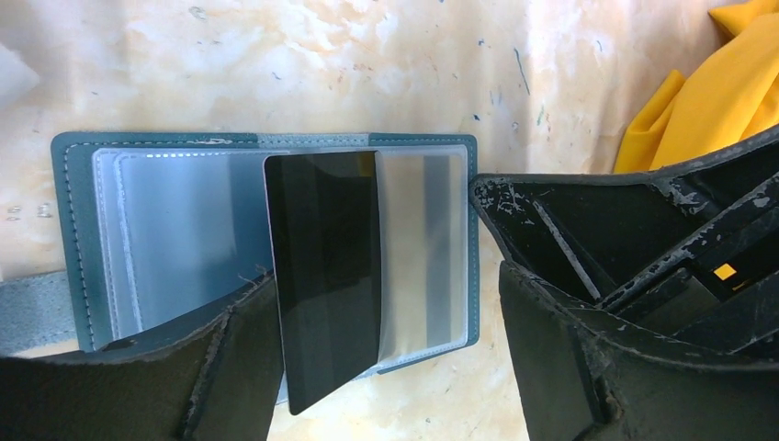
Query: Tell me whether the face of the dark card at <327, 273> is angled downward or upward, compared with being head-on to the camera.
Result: Down.
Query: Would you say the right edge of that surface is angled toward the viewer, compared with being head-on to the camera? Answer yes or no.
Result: No.
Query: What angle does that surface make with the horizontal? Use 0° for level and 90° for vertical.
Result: 24 deg.
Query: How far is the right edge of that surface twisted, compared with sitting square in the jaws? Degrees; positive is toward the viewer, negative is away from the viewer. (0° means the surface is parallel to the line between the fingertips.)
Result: -52
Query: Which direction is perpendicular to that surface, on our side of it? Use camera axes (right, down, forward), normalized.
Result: (0.78, 0.10, -0.62)
